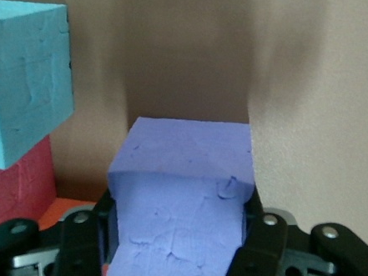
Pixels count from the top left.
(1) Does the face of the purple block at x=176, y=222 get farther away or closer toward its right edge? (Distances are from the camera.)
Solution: Closer.
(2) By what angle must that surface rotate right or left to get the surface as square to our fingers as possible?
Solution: Turn it right by 4 deg.
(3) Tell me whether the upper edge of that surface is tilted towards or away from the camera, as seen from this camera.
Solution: Towards the camera.
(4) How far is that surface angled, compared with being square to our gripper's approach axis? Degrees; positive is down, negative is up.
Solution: 9
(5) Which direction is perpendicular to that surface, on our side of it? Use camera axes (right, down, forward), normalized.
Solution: [-0.12, 0.41, -0.90]
